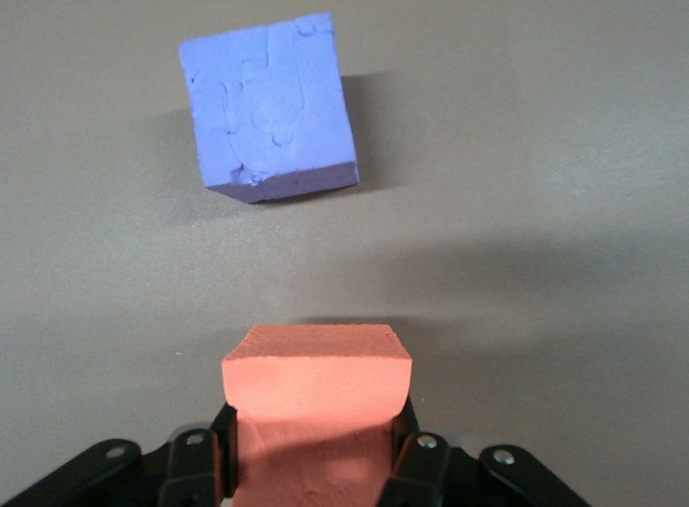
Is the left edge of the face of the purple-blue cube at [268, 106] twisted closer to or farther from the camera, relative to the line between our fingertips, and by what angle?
Farther from the camera by 2 degrees
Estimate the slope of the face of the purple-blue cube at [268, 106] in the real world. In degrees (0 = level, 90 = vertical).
1 degree
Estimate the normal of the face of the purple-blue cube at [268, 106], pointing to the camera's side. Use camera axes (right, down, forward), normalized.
(-0.04, 0.02, -1.00)
